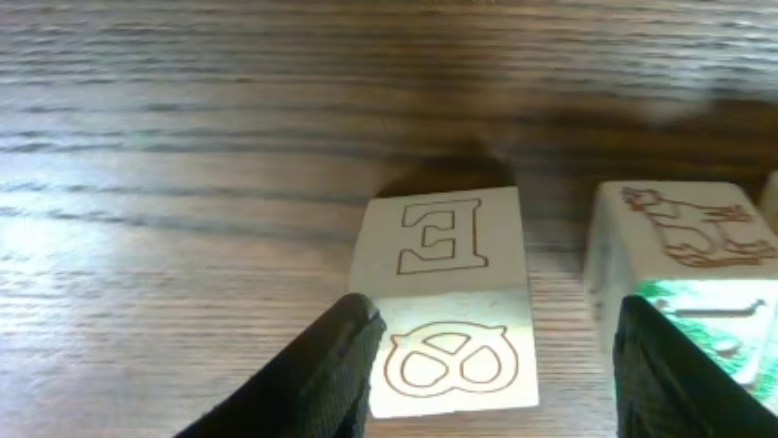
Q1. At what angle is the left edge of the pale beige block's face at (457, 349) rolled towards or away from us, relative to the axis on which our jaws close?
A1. 5° towards

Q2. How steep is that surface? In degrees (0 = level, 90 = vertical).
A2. 9°

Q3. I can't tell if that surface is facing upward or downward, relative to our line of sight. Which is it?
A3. Down

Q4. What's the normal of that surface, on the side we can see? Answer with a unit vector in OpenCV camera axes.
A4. x=-0.07, y=0.45, z=-0.89

